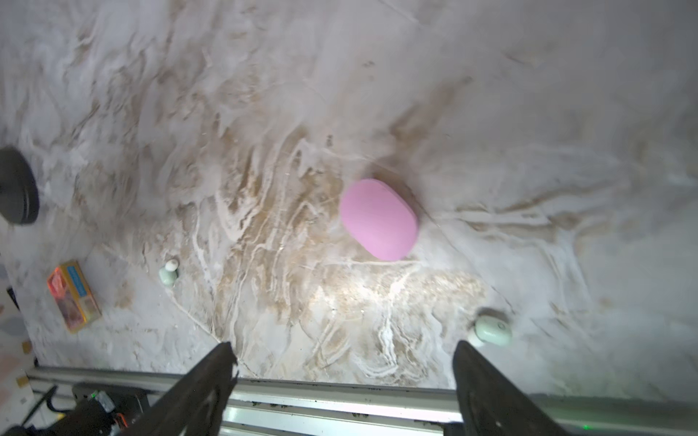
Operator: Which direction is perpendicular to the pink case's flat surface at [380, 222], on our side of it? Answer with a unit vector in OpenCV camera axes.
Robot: (-0.33, 0.15, -0.93)
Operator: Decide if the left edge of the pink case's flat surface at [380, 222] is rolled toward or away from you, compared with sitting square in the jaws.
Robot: away from me
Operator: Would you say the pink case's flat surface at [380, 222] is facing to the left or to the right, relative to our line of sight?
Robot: to the left
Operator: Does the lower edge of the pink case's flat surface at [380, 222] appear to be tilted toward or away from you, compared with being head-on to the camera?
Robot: away from me
